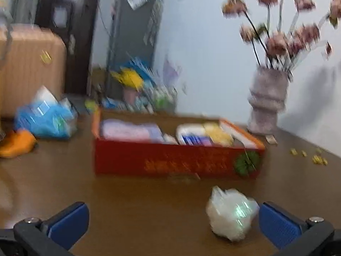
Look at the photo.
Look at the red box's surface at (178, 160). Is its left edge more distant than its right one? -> No.
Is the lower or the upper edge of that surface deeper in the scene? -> The lower edge.
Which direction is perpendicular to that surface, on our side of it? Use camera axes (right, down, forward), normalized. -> x=0.21, y=0.34, z=-0.92
